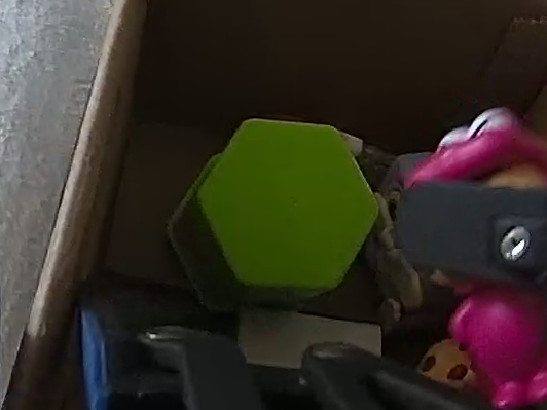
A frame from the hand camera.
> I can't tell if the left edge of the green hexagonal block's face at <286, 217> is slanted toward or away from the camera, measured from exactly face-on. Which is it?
Toward
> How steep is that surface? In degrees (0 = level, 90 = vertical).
25°
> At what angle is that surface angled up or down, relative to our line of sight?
12° up
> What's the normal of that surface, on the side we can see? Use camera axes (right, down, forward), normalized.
(0.23, -0.22, -0.95)
